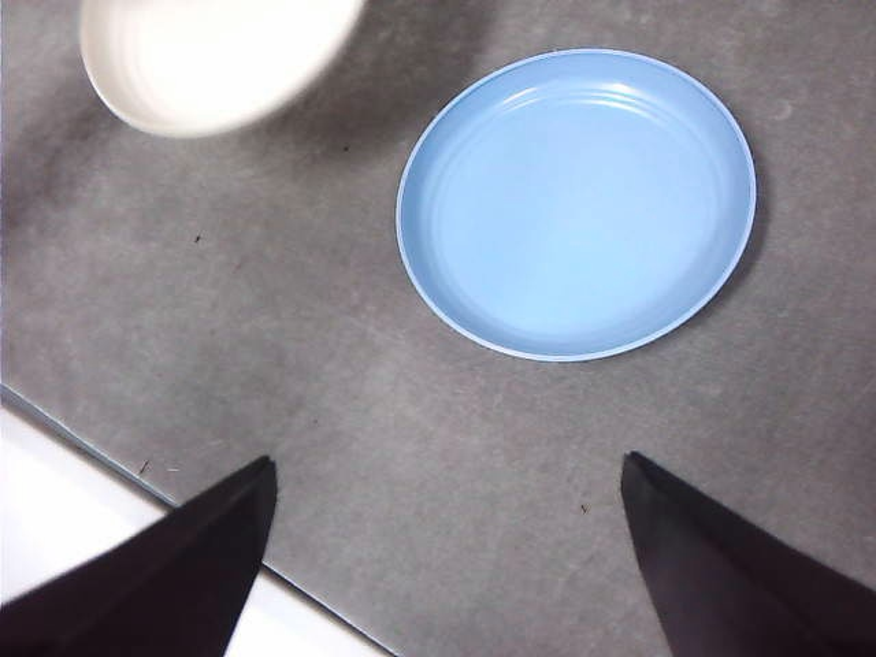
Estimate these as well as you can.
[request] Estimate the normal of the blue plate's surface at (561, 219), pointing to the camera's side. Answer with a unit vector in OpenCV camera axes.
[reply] (-0.24, -0.30, -0.92)
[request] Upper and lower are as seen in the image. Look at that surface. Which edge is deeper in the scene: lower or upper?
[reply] the upper edge
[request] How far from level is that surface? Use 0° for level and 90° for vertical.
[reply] 2 degrees
